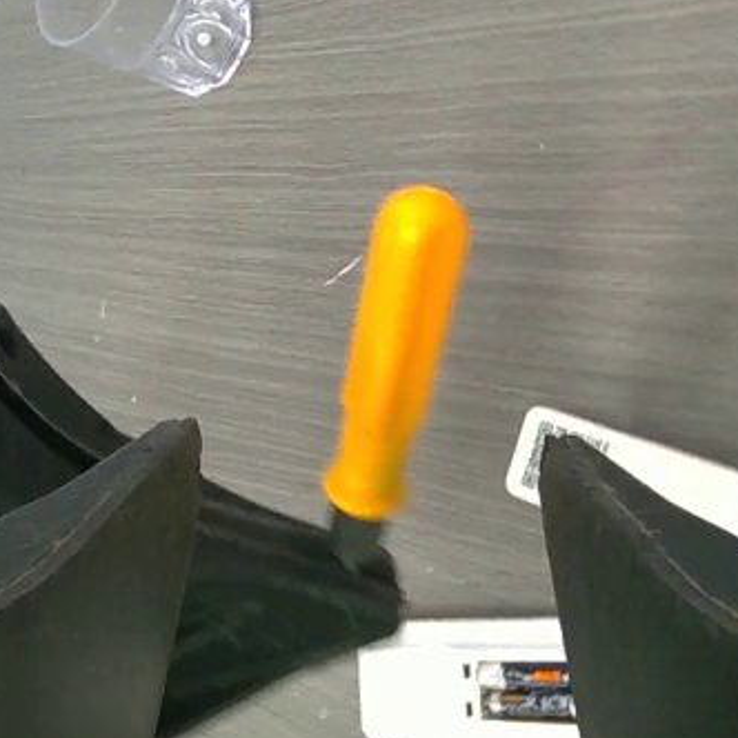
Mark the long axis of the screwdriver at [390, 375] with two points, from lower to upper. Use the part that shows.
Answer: [348, 566] and [431, 187]
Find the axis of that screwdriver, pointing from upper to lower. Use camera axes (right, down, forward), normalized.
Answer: x=-0.17, y=0.86, z=0.48
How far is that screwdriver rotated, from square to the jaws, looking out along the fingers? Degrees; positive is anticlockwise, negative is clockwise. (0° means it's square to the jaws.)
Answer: -11
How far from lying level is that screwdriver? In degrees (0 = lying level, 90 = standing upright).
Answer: 23°.
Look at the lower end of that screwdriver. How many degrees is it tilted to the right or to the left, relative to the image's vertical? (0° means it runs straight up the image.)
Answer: Left by 12°.
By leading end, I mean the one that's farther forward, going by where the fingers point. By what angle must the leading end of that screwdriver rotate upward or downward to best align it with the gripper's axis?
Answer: Turn it down by 67°.
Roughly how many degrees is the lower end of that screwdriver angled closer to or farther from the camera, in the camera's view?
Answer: Farther by 30°.
